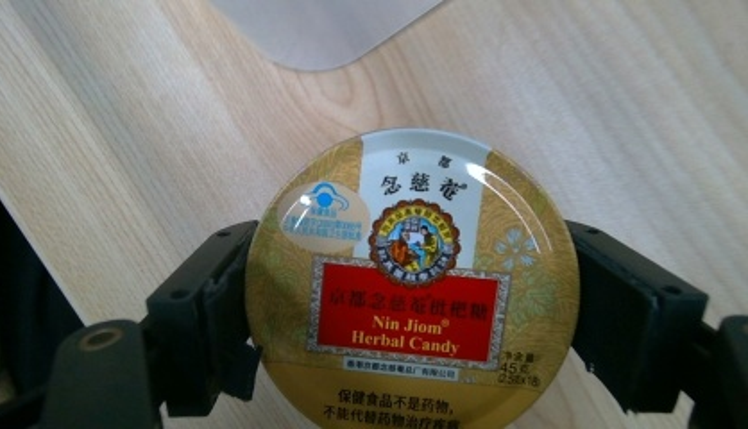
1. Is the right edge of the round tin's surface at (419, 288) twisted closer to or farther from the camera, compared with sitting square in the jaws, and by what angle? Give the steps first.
Normal (right, down, forward): [-0.05, 0.08, -1.00]
Line between the fingertips: [1.00, 0.01, 0.02]
Result: 4° closer
